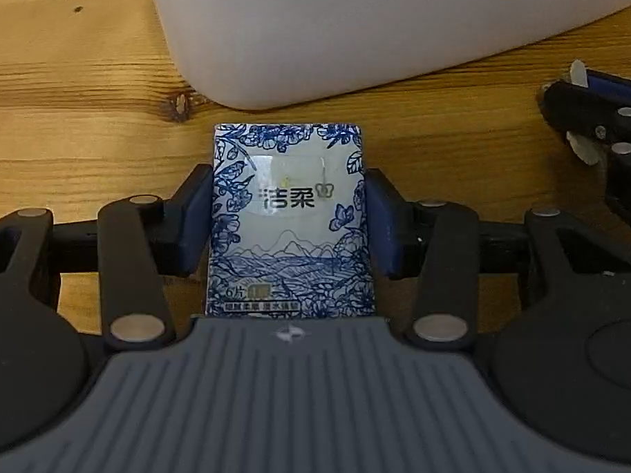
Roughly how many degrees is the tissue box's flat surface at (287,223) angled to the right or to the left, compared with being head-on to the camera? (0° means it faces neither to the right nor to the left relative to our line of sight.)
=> 2° right
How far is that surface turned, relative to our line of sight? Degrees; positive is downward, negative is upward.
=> -14
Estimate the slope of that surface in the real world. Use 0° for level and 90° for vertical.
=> 7°
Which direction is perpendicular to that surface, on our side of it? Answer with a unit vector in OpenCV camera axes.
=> [0.09, -0.21, -0.97]
